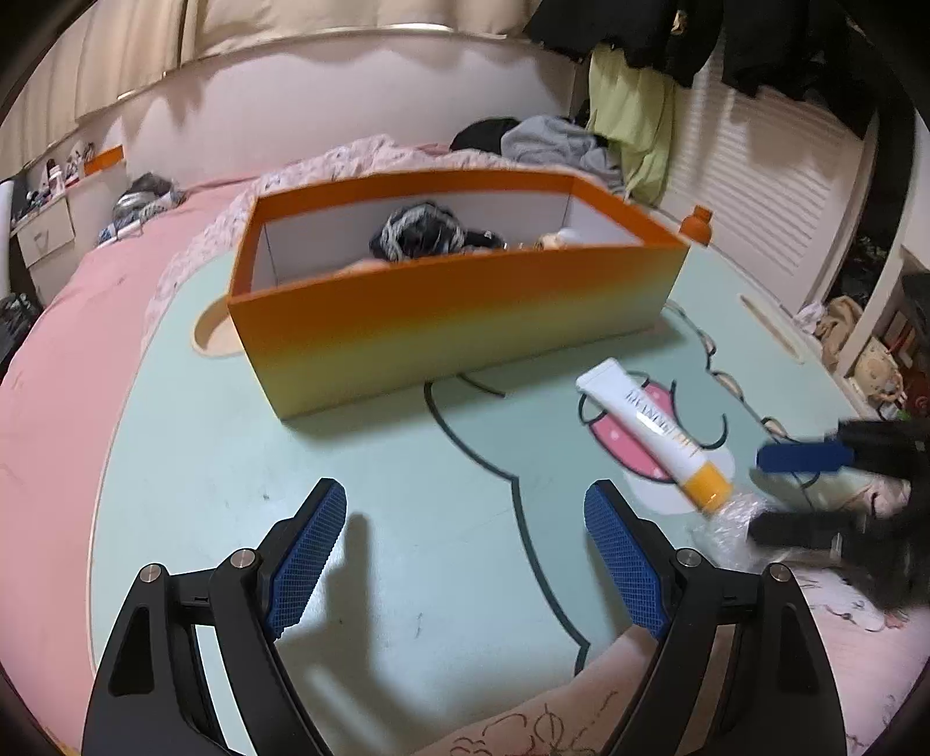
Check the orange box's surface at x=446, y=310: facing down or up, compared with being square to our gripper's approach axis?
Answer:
Down
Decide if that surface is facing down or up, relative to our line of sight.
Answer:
Down
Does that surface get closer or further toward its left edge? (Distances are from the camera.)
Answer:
Closer
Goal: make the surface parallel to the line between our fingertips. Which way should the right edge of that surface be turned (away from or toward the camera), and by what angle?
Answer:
Turn it 23° toward the camera
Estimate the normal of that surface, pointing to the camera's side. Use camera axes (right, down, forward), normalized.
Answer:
x=0.40, y=0.71, z=-0.58
